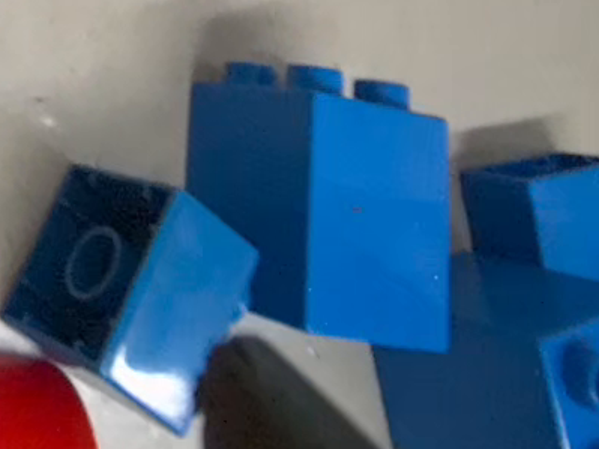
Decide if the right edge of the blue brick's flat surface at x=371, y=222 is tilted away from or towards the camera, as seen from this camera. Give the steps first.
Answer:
Normal (right, down, forward): [0.69, 0.11, -0.71]
Result: away
